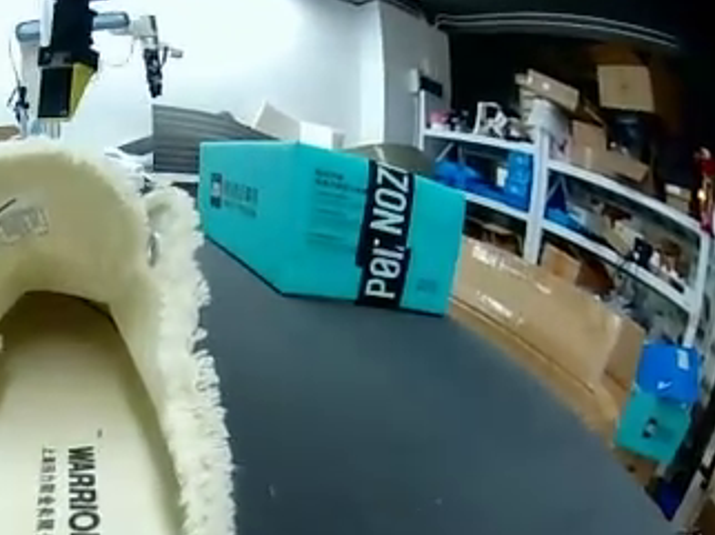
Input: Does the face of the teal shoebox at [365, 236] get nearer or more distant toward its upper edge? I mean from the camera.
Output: Nearer.
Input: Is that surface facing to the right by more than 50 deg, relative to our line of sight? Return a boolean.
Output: False
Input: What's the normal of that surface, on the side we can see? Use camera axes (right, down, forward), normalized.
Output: (0.51, 0.29, -0.81)
